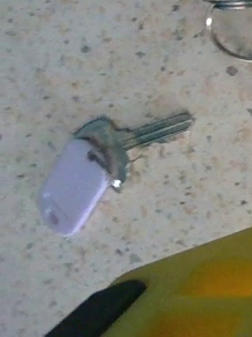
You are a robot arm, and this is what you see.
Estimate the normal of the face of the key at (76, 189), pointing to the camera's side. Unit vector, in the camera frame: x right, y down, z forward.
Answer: (-0.70, 0.41, -0.59)
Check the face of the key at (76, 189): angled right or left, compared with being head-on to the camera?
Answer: left
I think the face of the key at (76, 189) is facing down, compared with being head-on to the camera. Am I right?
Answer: yes
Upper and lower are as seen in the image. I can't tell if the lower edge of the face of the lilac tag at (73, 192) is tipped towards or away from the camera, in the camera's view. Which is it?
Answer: away from the camera
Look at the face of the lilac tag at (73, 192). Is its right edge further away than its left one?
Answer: no
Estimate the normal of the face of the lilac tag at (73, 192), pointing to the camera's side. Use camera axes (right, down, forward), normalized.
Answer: (-0.70, 0.40, -0.59)
